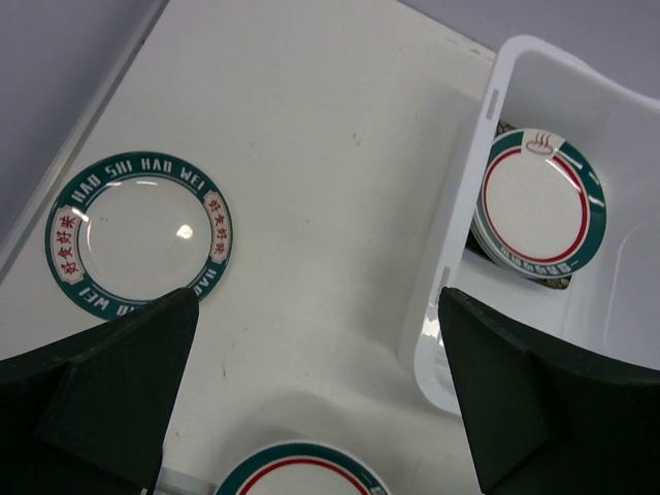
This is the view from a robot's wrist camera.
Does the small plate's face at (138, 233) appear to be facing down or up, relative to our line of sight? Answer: Up.
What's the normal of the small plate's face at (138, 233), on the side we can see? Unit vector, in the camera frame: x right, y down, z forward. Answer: (0.19, -0.16, -0.97)
